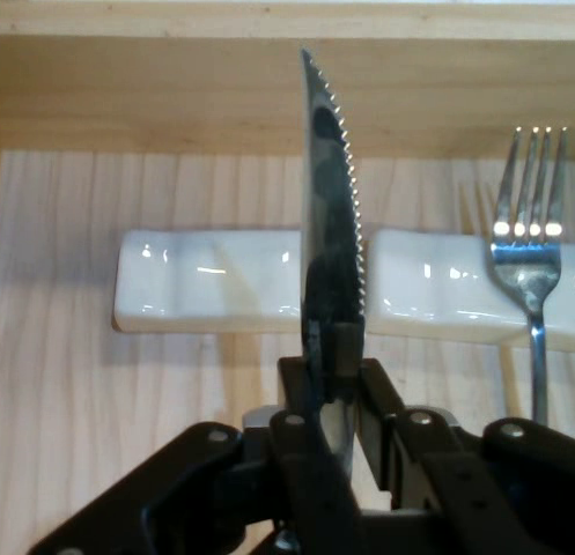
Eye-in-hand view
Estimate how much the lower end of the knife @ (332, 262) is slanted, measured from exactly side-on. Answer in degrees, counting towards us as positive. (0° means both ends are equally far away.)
-12

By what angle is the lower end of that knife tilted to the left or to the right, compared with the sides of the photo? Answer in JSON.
{"direction": "right", "degrees": 2}

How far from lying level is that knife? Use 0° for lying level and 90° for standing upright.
29°.

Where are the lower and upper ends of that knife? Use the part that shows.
(339, 474) and (326, 48)

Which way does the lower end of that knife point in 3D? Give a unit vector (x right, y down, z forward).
(0.04, 0.98, 0.22)

